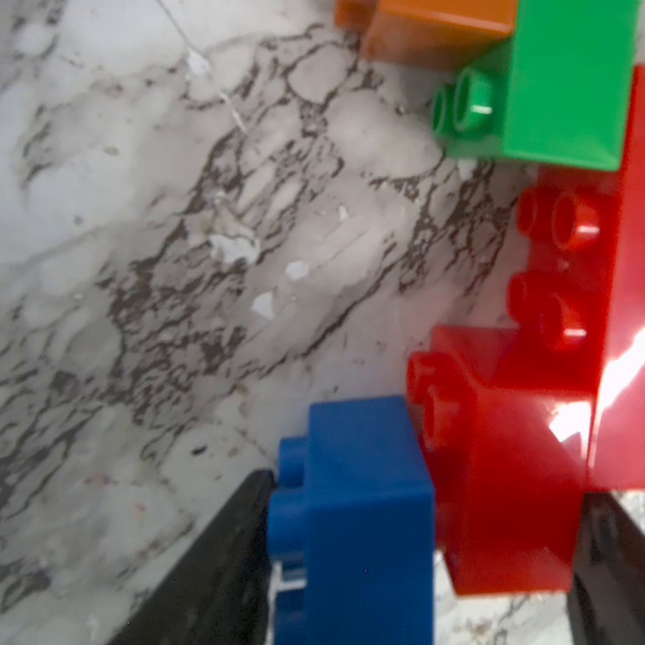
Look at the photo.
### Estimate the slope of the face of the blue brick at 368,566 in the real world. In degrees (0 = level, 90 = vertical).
6 degrees

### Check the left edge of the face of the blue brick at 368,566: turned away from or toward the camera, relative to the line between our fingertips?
toward

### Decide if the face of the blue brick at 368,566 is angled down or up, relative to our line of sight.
down

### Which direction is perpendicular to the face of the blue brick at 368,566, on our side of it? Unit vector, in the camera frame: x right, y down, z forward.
x=-0.02, y=0.20, z=-0.98

